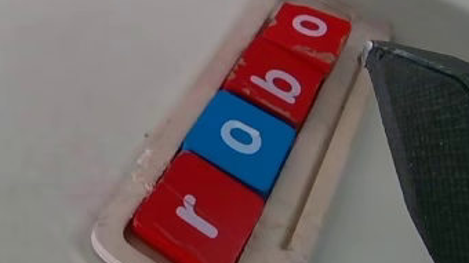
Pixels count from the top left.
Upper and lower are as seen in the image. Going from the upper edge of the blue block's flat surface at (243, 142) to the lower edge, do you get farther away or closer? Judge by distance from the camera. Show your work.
Normal (right, down, forward): (0.30, -0.58, -0.75)
Result: Closer.
